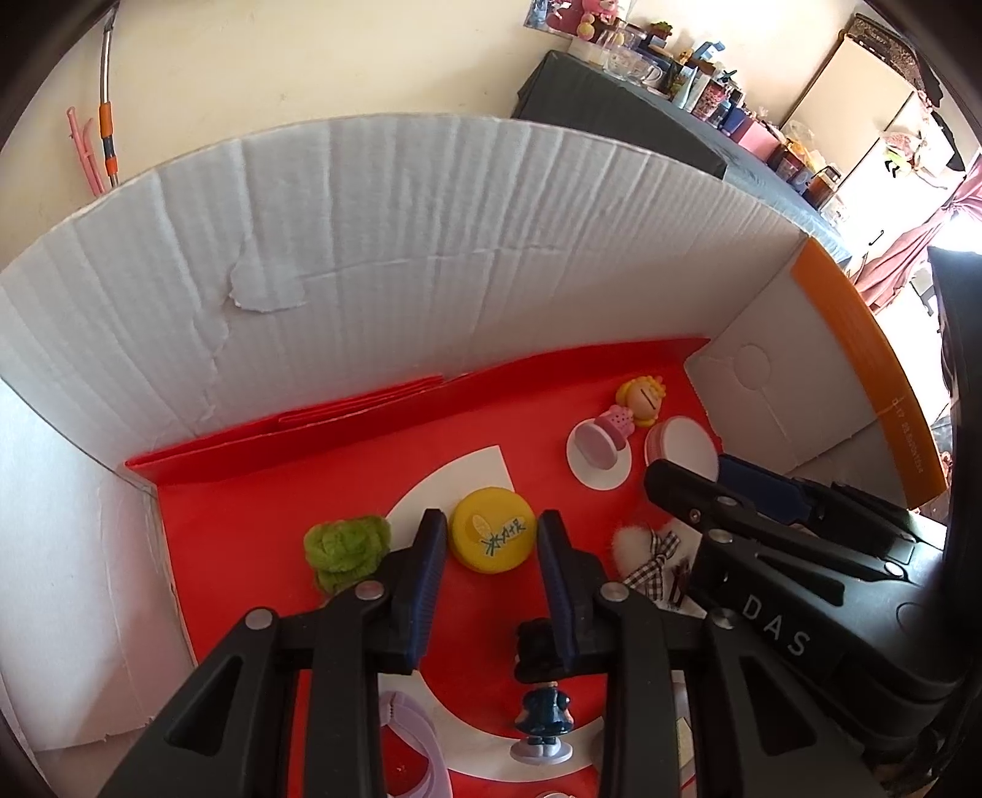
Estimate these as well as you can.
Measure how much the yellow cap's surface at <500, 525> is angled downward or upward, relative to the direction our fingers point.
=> 40 degrees upward
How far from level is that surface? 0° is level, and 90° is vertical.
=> 2 degrees
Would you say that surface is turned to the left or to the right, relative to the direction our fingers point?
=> to the right
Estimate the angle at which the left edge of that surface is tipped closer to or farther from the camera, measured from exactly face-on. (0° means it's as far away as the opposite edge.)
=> 16 degrees closer to the camera
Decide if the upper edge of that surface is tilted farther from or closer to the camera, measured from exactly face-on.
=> farther from the camera
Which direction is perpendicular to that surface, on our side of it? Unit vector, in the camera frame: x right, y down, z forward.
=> [0.25, -0.47, -0.85]
